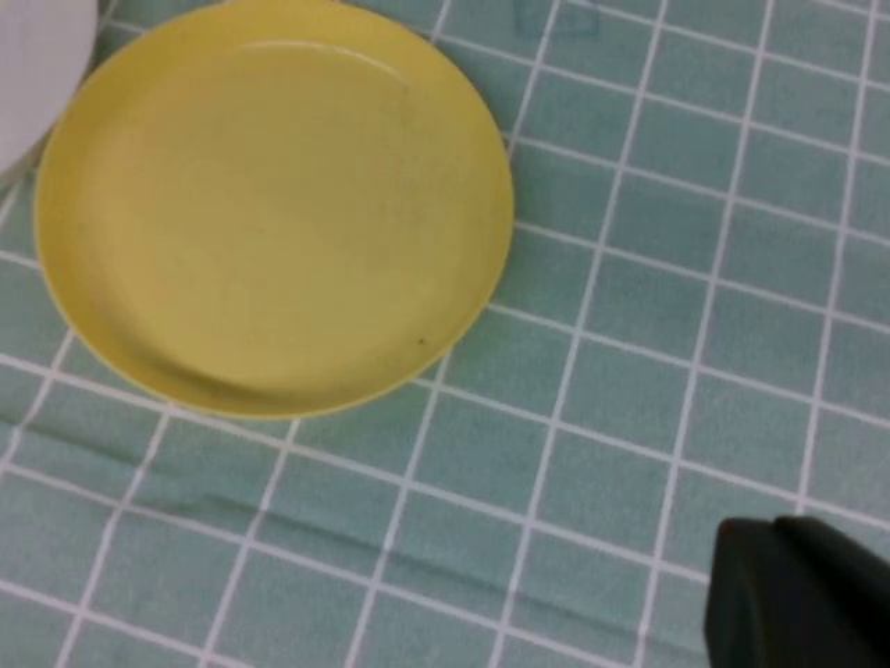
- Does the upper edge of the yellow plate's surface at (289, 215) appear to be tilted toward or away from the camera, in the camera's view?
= Away.
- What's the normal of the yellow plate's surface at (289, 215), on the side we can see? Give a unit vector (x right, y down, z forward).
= [0.06, -0.33, -0.94]
